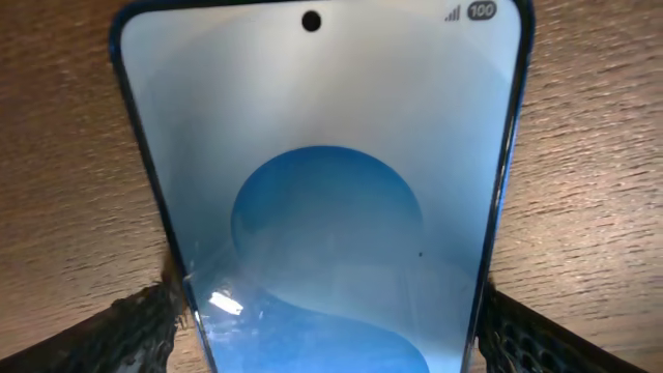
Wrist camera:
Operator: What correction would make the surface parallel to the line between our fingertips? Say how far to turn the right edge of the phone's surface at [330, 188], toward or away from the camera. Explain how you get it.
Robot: Normal (right, down, forward): x=-0.01, y=0.41, z=-0.91
Line between the fingertips: x=1.00, y=0.01, z=0.00
Result: 0°.
